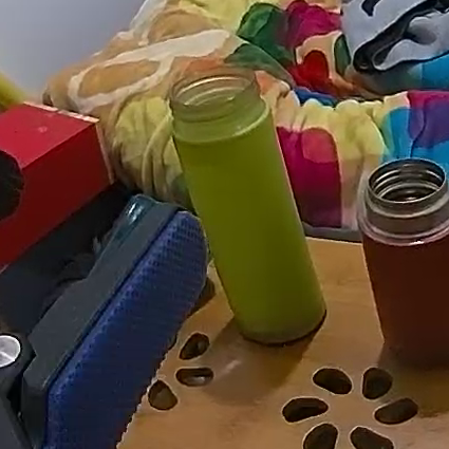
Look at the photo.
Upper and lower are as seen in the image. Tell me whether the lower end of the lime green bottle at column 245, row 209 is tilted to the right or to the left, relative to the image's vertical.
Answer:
right
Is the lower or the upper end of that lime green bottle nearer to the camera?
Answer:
upper
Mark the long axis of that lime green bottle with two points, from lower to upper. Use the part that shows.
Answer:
column 291, row 342 and column 207, row 74
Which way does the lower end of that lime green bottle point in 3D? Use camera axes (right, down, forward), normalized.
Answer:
x=0.26, y=0.81, z=0.53
